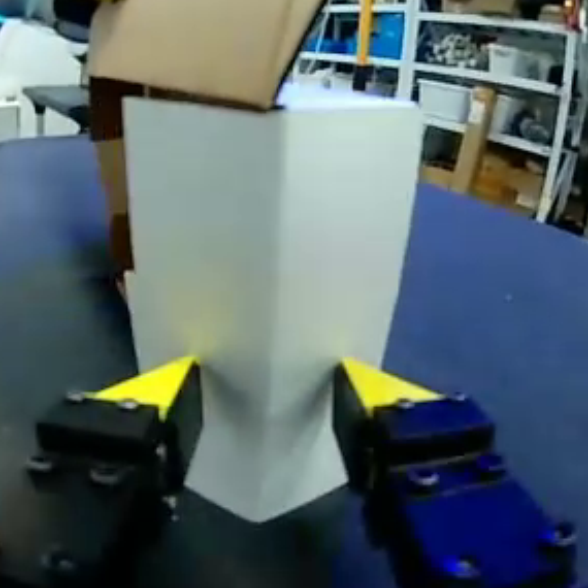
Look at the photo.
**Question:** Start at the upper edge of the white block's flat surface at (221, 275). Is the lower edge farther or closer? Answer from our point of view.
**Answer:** Farther

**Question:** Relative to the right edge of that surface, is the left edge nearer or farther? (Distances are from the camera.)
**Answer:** Farther

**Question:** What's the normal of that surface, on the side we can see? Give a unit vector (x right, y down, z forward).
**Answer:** [-0.54, 0.33, -0.78]

